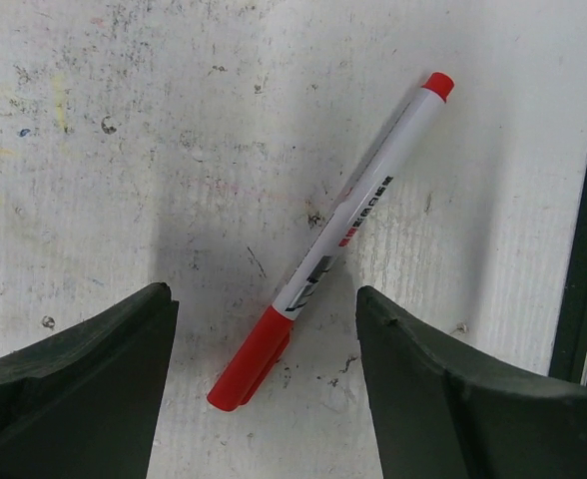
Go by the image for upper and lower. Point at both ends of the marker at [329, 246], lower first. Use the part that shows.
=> [219, 409] and [444, 74]
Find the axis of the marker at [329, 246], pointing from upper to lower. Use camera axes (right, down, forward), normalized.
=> x=-0.55, y=0.83, z=0.08
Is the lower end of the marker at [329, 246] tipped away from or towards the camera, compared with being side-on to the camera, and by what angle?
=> 3 deg away from the camera
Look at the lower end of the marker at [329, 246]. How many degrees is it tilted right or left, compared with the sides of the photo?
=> 34 deg left
